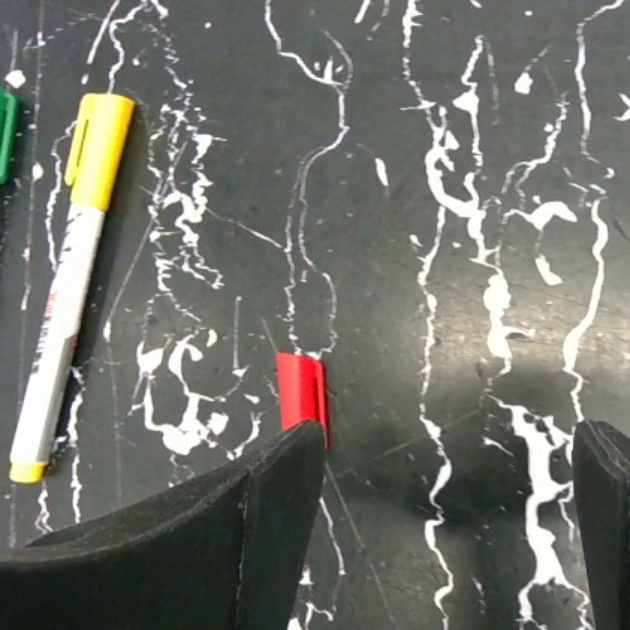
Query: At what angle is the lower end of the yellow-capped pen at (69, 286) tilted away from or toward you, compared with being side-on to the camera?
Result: 0°
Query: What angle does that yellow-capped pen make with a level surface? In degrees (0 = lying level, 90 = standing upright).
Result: 1°
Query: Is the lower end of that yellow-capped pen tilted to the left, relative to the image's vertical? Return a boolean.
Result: true
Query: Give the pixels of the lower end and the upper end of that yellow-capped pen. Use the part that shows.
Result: (27, 483) and (110, 91)
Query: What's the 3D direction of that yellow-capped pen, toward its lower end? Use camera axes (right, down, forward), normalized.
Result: (-0.21, 0.98, -0.03)
